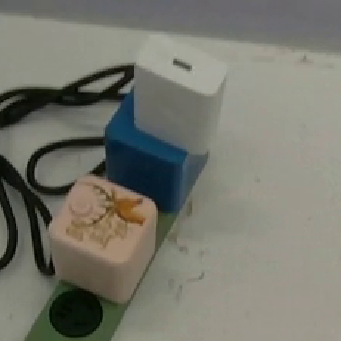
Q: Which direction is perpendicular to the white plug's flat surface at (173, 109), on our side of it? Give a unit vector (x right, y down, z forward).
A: (-0.38, 0.70, -0.60)
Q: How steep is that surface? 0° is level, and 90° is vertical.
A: 89 degrees
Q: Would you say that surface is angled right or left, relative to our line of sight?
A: left
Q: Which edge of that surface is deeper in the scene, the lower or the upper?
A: lower
